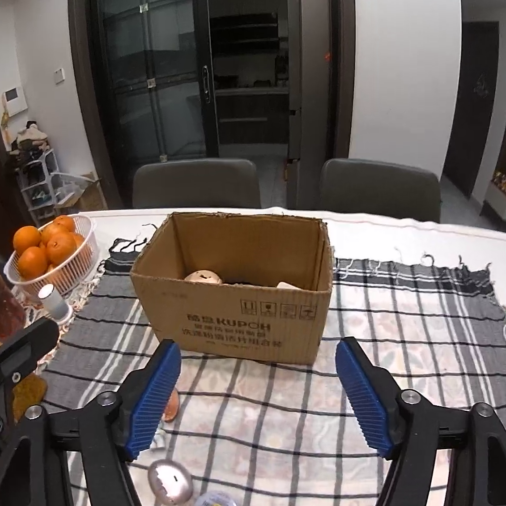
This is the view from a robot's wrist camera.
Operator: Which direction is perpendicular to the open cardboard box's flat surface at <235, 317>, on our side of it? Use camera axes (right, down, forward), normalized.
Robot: x=-0.16, y=0.62, z=-0.77
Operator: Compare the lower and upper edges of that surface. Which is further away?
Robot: the lower edge
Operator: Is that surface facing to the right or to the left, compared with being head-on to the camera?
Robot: to the left
